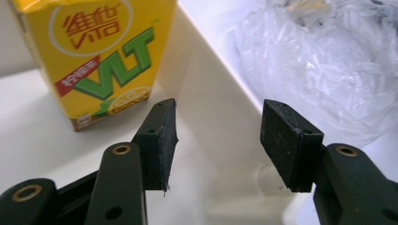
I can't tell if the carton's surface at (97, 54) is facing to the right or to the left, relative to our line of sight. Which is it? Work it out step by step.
Normal (right, down, forward): [0.59, 0.78, -0.21]
Result: To the right
